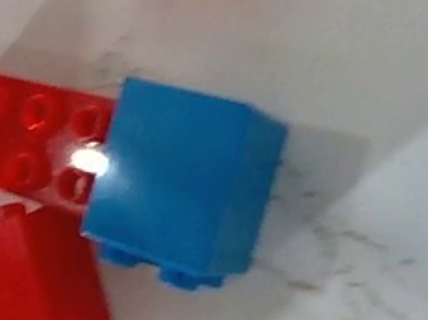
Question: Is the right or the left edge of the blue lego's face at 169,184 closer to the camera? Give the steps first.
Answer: Normal (right, down, forward): [-0.35, -0.11, -0.93]
Result: right

